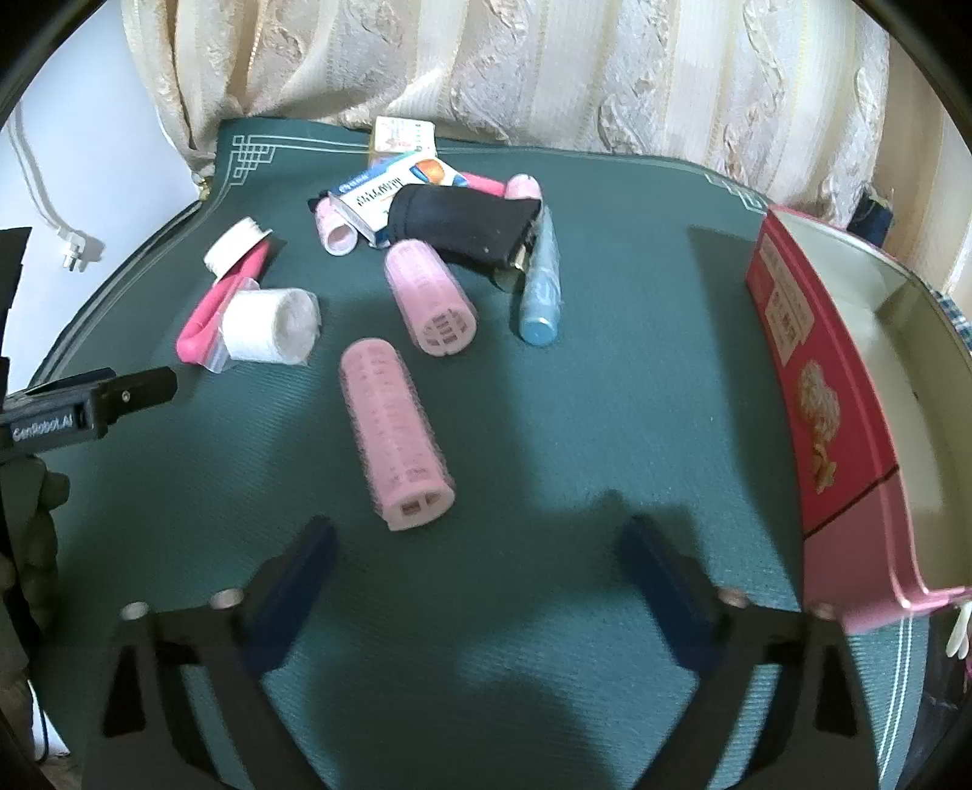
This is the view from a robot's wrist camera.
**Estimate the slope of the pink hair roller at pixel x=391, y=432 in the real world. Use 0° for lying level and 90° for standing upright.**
1 degree

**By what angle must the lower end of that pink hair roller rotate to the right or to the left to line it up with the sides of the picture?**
Turn it 17 degrees left

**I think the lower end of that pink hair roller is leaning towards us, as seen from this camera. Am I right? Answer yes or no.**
Yes

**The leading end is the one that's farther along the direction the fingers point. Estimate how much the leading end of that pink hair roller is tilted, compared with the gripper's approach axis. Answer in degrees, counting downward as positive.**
-40

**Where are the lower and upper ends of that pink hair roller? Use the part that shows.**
x=421, y=525 and x=365, y=338

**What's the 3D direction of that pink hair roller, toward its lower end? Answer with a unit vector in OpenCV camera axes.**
x=0.38, y=0.74, z=-0.56

